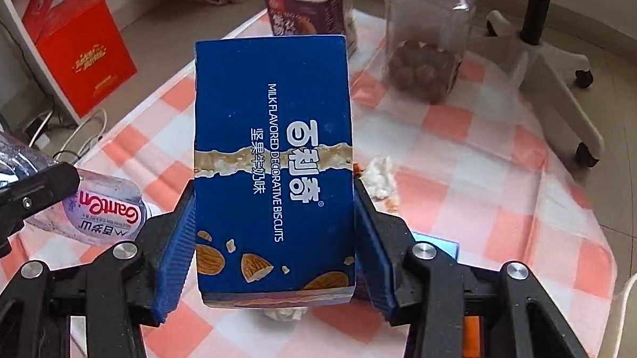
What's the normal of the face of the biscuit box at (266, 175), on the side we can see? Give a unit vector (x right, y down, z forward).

(0.11, 0.06, -0.99)

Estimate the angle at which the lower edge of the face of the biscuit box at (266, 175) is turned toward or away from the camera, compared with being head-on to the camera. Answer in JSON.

{"direction": "away", "degrees": 3}

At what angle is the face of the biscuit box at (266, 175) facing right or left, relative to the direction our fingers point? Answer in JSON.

{"direction": "left", "degrees": 1}

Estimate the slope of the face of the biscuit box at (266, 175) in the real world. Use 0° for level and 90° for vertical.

38°

